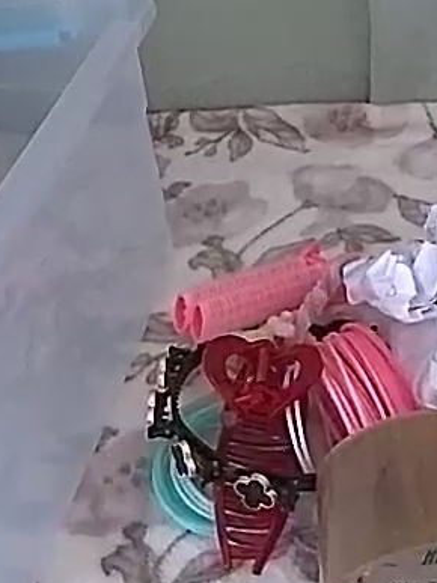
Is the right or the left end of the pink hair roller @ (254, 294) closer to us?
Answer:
Left
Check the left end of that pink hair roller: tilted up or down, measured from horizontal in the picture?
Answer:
Down
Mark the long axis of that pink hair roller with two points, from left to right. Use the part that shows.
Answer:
(173, 326) and (335, 262)
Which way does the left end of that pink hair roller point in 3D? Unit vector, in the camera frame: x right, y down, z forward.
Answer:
(-0.78, 0.30, -0.55)
